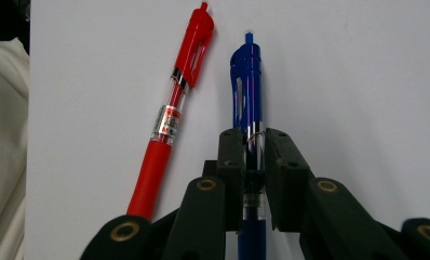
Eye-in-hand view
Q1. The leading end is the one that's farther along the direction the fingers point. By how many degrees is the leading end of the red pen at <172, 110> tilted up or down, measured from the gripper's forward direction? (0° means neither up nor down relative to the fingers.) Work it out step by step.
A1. Ends: upper <208, 4>; lower <135, 217>
Axis, lower to upper (right, down, forward): x=0.25, y=-0.92, z=0.30
Fingers: x=0.05, y=-0.29, z=0.95
Result: Up by 54 degrees

